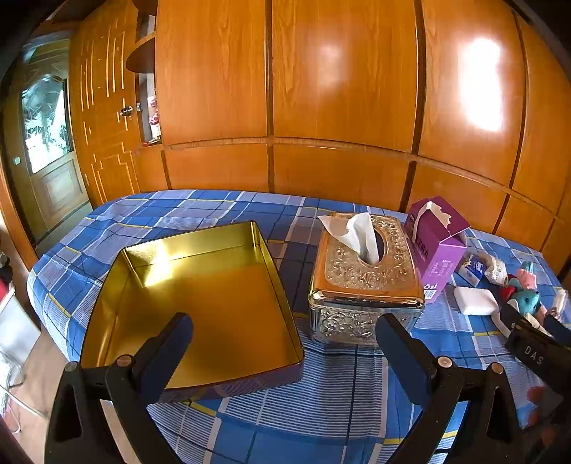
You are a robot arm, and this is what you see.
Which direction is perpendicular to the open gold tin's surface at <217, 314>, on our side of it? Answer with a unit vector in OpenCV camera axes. [-0.01, -0.84, -0.55]
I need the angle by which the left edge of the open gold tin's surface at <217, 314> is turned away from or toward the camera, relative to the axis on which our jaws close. 2 deg away from the camera.
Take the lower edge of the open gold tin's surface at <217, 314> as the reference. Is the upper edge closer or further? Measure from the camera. Further.
